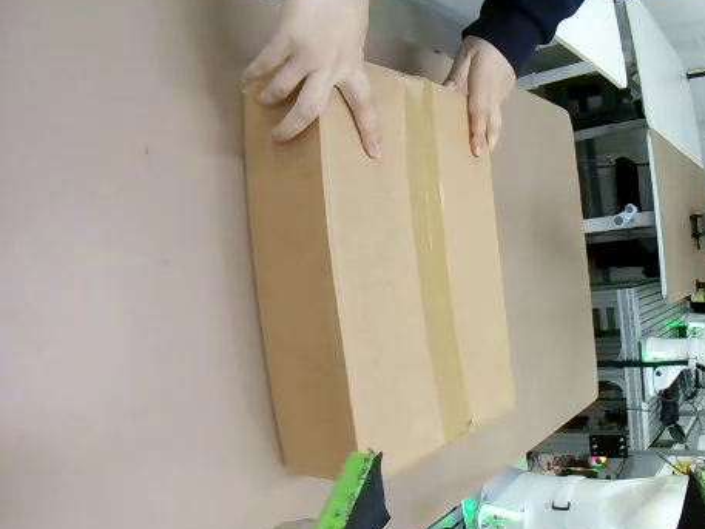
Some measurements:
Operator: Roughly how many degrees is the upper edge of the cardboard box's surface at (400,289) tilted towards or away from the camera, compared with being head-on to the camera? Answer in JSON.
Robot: {"direction": "away", "degrees": 7}
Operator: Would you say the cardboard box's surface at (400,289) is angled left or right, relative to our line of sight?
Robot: right
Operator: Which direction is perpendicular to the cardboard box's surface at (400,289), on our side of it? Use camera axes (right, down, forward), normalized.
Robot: [0.69, -0.11, -0.71]
